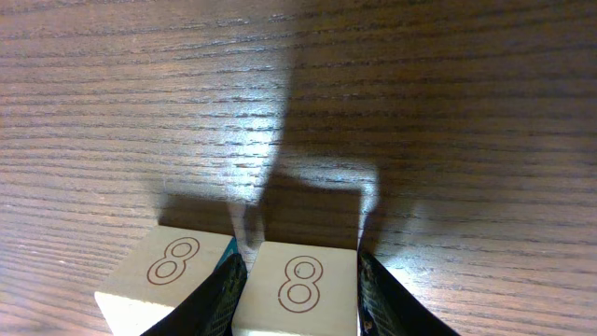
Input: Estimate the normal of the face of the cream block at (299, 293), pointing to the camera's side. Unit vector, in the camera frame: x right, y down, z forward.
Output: (-0.03, -0.85, -0.53)
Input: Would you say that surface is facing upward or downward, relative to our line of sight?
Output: Upward.
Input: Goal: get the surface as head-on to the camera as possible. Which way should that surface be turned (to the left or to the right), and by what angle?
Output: Turn it 2° to the right.
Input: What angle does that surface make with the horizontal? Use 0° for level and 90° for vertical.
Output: 87°.
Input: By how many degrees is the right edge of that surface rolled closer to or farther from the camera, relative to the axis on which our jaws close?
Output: 2° closer to the camera.
